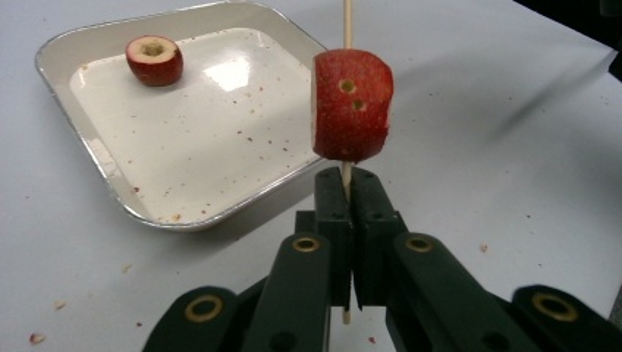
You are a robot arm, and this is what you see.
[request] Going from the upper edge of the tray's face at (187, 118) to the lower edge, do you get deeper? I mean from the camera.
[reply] no
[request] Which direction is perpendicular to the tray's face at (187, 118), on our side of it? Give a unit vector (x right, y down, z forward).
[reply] [0.17, -0.60, -0.79]
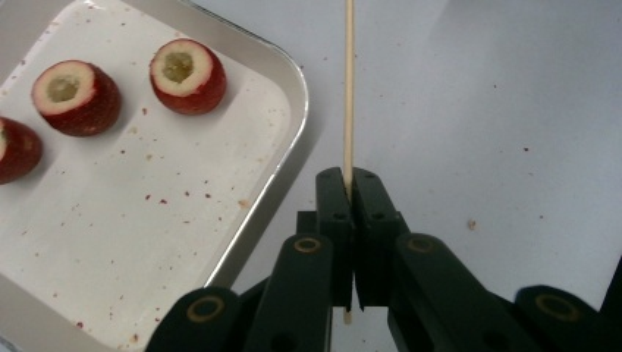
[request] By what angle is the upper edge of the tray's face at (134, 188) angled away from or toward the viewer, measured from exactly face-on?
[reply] away by 10°
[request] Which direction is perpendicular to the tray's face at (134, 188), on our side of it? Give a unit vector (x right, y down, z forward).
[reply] [-0.04, -0.18, -0.98]
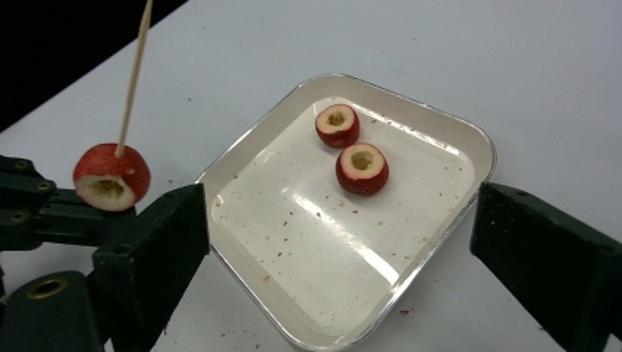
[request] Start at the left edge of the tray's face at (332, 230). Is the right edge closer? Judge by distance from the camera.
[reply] yes
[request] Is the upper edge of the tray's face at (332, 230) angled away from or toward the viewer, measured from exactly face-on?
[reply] away
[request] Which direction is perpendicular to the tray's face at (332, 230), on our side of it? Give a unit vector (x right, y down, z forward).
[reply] [-0.30, -0.55, -0.78]
